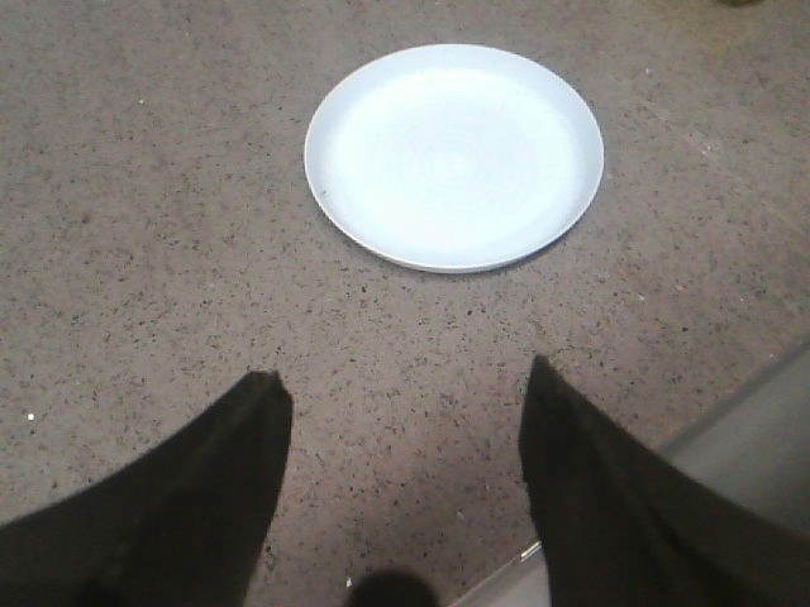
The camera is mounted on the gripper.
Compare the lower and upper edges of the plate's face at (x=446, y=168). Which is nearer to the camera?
Lower.
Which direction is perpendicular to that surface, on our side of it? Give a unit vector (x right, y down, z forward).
(-0.02, -0.47, -0.88)
